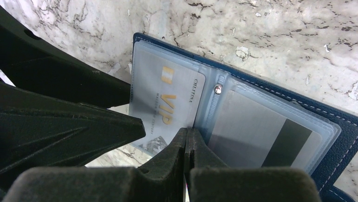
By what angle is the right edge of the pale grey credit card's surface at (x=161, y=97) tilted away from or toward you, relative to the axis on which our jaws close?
toward me by 27 degrees

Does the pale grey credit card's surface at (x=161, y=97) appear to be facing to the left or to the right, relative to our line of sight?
to the left

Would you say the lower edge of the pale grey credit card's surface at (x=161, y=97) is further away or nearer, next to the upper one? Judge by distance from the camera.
further away

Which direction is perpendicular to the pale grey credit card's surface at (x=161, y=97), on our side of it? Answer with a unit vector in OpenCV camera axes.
x=-0.52, y=0.28, z=-0.81

